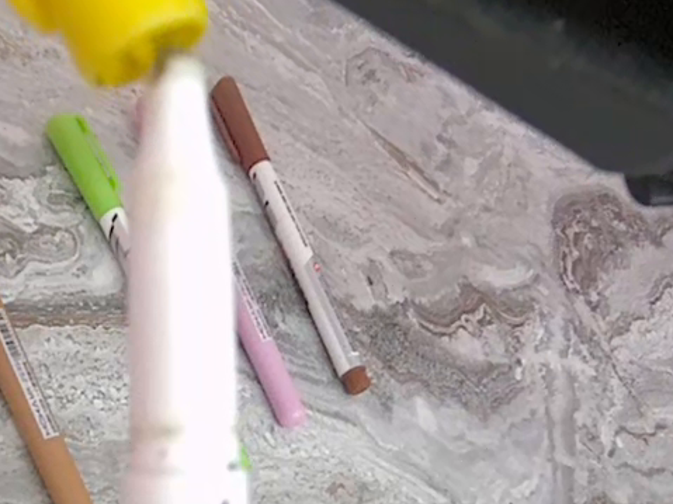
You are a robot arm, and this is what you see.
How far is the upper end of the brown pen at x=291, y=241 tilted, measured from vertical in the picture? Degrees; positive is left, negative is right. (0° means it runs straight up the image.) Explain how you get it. Ends: upper x=218, y=79; lower x=360, y=395
Result: 24
